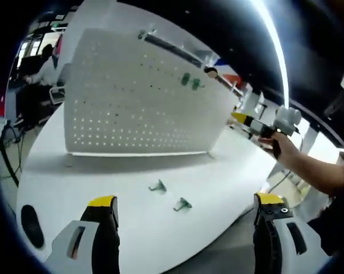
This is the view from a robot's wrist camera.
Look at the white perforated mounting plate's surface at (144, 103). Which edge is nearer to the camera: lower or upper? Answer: upper
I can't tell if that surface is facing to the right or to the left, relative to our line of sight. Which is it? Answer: right
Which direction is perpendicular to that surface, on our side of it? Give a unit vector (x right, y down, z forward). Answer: [0.48, 0.53, -0.70]
